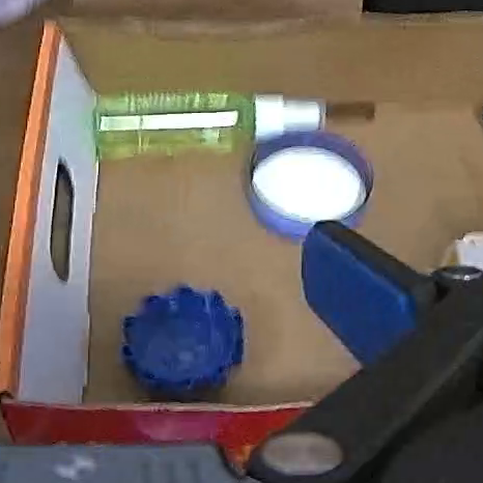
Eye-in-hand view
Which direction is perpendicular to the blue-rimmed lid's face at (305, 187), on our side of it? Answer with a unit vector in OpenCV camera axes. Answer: x=0.07, y=-0.65, z=-0.76
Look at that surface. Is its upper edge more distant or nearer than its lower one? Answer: More distant.
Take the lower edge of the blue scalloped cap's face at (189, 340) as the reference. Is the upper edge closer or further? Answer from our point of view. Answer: Further.
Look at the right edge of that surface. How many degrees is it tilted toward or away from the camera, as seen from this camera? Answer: 1° away from the camera.
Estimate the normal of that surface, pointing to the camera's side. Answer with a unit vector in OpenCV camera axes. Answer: x=0.06, y=-0.60, z=-0.80
